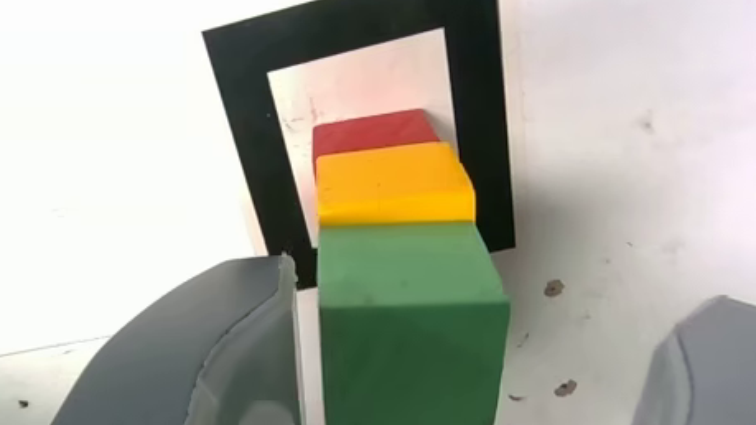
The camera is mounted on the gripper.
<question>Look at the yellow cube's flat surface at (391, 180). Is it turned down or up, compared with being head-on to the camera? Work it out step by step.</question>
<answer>Normal (right, down, forward): x=-0.04, y=-0.92, z=-0.39
Result: Up.</answer>
